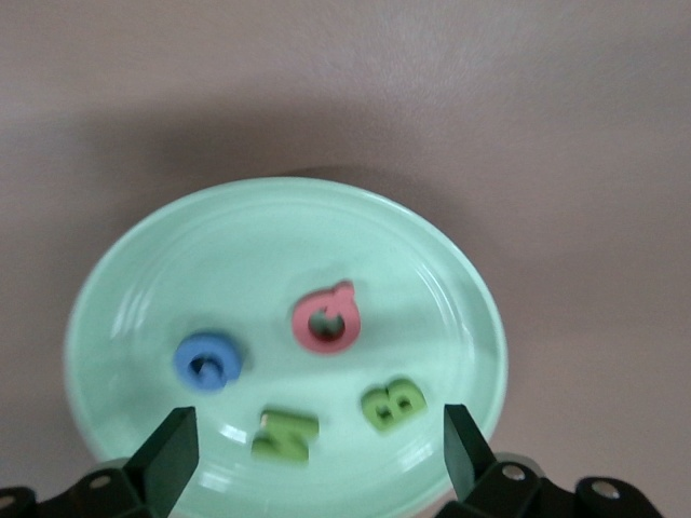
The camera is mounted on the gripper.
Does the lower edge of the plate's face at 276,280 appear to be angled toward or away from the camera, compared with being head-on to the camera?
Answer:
Away.
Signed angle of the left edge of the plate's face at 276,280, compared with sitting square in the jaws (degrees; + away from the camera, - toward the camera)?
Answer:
-1
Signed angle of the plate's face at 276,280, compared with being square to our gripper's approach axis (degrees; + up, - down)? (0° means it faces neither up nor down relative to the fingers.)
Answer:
-14
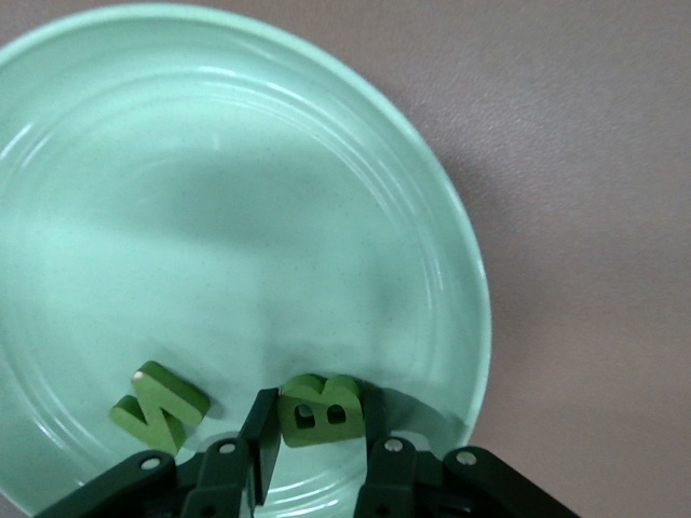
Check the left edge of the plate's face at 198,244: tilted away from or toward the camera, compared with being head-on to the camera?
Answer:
Away.
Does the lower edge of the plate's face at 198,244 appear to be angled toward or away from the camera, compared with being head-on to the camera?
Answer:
Away.
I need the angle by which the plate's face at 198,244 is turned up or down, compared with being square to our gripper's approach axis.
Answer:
Down by 7°.
